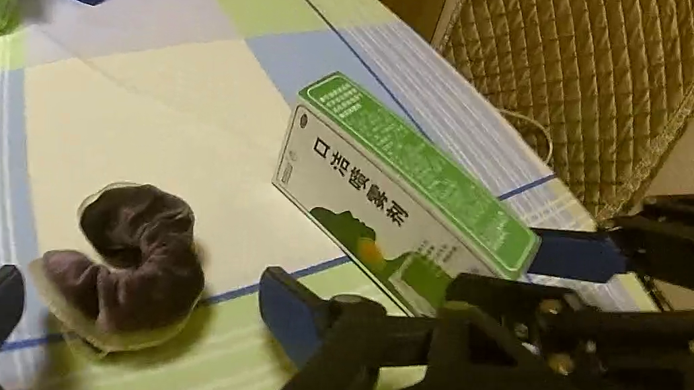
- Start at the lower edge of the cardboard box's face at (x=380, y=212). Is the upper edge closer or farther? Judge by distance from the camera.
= closer
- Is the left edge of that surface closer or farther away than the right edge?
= farther away
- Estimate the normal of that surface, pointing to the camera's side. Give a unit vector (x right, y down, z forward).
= x=-0.61, y=0.40, z=-0.68
